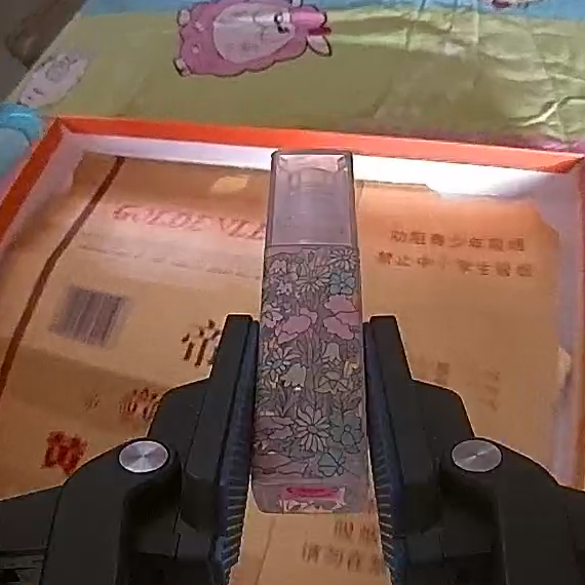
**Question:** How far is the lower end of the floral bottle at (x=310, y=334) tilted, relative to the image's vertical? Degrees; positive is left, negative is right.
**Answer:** 0

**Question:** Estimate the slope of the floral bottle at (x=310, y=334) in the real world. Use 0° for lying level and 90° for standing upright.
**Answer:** 0 degrees

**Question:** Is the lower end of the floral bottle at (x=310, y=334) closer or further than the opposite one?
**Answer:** closer

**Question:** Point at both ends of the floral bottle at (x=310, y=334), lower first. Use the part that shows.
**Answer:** (x=309, y=515) and (x=311, y=152)

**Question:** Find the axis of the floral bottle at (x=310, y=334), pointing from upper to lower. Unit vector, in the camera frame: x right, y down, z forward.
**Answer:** [-0.02, 0.85, -0.53]

